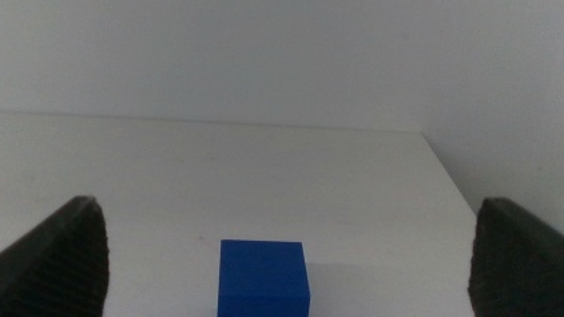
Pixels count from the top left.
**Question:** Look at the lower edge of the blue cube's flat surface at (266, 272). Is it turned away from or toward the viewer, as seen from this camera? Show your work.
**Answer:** Normal (right, down, forward): [0.06, -0.89, -0.45]
Result: Toward

